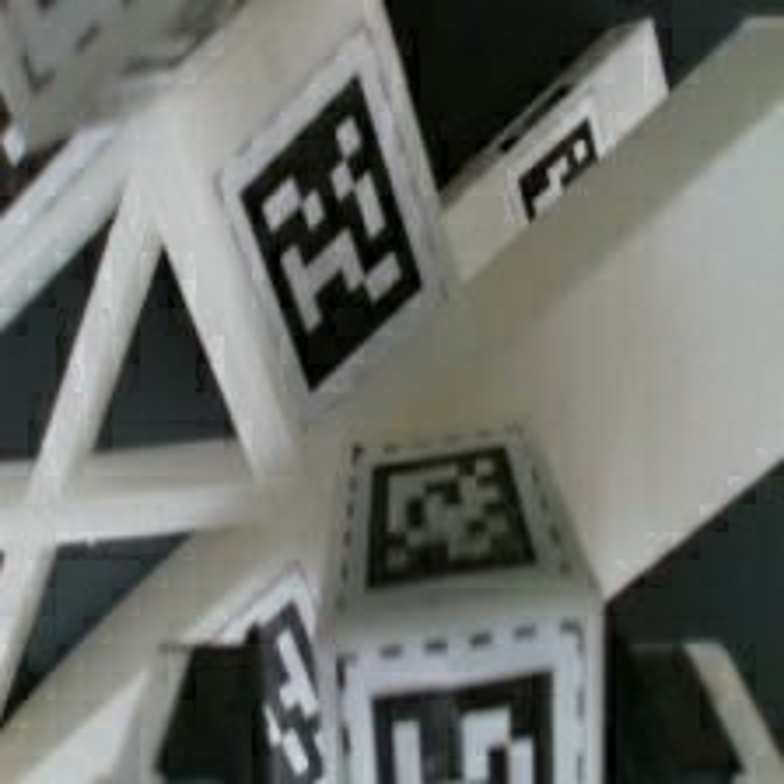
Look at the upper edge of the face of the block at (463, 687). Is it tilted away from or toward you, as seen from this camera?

toward me

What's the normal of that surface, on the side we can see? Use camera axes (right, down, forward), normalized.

x=-0.01, y=0.32, z=-0.95

